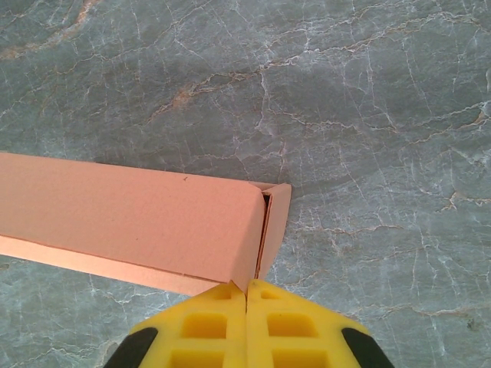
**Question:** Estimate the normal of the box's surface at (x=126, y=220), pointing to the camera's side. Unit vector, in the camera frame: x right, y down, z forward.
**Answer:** [-0.10, -0.65, -0.75]

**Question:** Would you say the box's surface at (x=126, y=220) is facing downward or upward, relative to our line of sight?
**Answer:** Upward

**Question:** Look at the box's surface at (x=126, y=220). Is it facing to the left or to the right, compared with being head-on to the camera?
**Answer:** To the left

